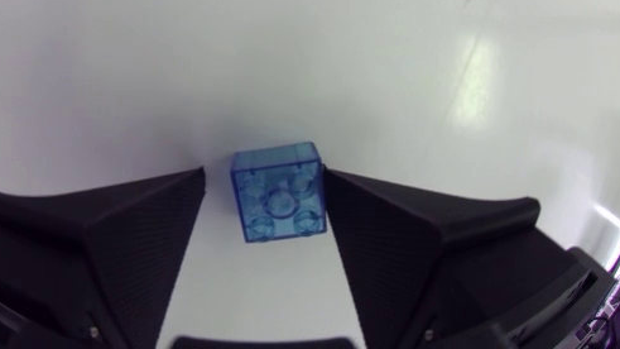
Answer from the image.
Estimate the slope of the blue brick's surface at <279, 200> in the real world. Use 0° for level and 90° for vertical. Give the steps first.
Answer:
Normal (right, down, forward): (0.19, 0.31, -0.93)
Up: (0.13, 0.40, -0.90)
Result: 6 deg
